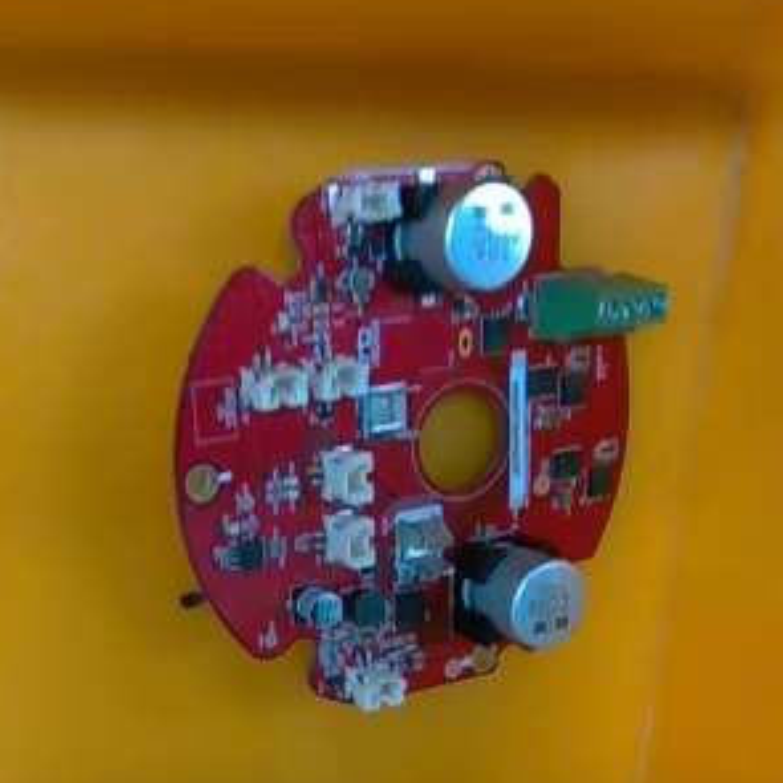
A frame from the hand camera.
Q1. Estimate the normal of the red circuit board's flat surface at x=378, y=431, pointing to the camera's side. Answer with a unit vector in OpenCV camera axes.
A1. x=0.55, y=0.10, z=-0.83

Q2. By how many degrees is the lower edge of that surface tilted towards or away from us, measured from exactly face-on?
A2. 9 deg away

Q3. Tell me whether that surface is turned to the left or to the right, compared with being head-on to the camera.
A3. right

